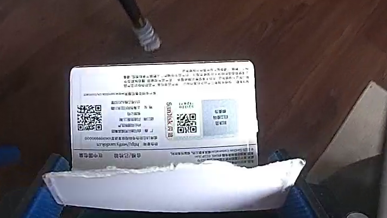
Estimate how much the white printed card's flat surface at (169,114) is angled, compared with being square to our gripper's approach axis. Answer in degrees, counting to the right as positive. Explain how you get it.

Normal (right, down, forward): x=0.05, y=-0.18, z=-0.98
Fingers: x=-0.08, y=-0.38, z=0.92
Result: -2

